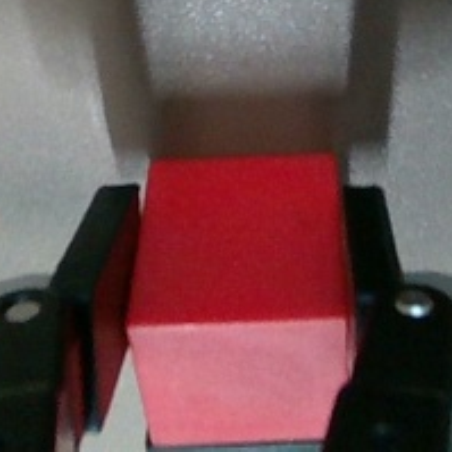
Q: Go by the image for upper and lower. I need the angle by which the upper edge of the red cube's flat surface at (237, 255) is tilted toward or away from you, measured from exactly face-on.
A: away by 45°
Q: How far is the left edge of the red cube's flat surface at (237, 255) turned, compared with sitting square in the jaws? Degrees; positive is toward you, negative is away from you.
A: 0
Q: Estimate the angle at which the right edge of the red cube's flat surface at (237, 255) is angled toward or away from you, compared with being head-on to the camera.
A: toward by 4°
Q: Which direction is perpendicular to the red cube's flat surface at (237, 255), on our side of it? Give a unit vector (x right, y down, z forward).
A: (-0.05, -0.73, -0.68)
